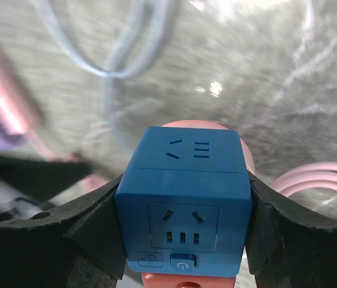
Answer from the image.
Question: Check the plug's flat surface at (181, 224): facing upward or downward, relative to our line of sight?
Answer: Downward

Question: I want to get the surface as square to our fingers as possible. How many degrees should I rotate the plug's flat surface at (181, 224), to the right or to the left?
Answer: Turn it 2 degrees to the right

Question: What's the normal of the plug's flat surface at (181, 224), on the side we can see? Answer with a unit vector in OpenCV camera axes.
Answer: [-0.14, 0.49, -0.86]

